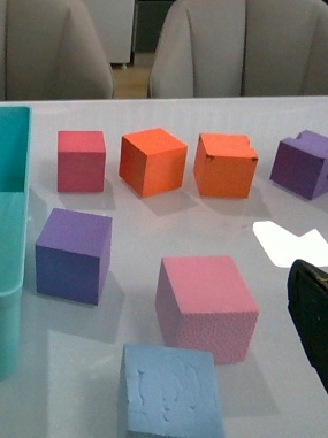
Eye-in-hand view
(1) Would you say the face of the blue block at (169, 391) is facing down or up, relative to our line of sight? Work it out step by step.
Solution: Normal (right, down, forward): [0.13, -0.79, -0.60]
Result: up
